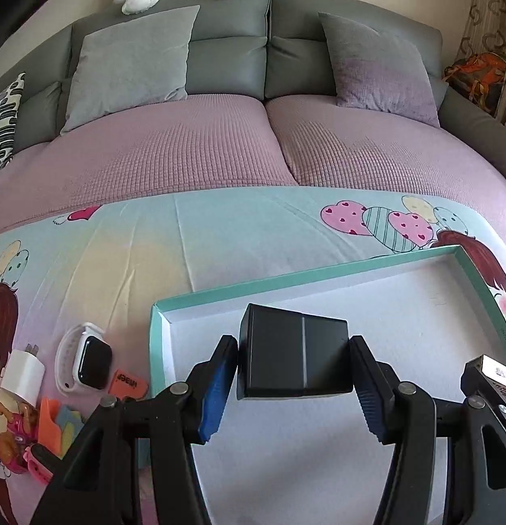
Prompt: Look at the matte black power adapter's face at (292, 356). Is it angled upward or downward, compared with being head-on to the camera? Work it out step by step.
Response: Normal (right, down, forward): [0.15, -0.54, -0.83]
Result: upward

